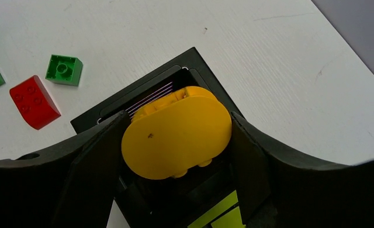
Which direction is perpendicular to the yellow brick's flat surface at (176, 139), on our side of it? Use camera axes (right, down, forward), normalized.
x=0.16, y=0.33, z=-0.93
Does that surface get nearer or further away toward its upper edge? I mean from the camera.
nearer
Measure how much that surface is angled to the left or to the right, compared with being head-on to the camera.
7 deg right
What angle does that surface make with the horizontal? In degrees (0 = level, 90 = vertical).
27 deg
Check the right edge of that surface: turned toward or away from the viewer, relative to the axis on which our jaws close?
away
